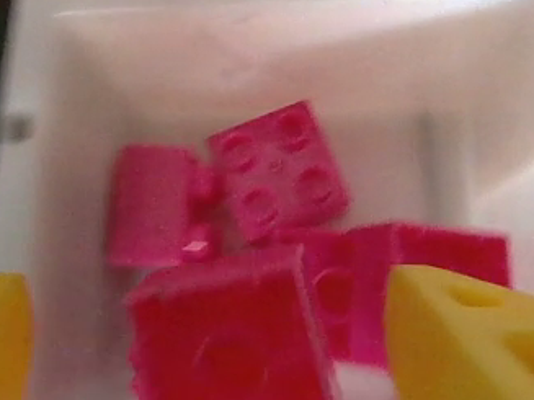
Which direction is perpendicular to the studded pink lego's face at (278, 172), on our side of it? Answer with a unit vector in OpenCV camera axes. x=-0.03, y=-0.14, z=-0.99
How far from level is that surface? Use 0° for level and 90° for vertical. 3 degrees
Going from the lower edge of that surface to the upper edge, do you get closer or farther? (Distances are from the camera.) farther
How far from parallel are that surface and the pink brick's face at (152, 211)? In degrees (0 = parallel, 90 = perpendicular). 3 degrees
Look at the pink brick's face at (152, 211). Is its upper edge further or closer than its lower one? further
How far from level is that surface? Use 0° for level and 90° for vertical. 4 degrees
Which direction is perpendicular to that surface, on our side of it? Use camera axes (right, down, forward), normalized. x=-0.03, y=-0.20, z=-0.98
